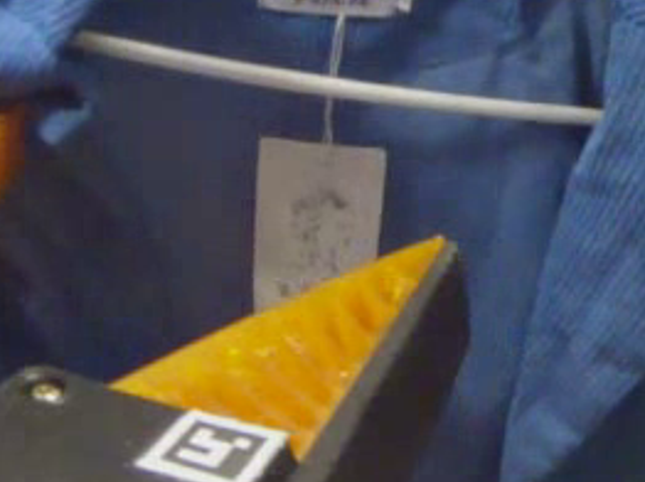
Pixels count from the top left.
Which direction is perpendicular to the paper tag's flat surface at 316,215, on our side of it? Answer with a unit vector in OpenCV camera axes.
x=0.07, y=0.48, z=-0.88

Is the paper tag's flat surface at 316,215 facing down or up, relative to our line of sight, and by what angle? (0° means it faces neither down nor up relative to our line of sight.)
Down by 26 degrees

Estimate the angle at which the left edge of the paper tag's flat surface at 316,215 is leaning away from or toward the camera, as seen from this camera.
Toward the camera by 4 degrees

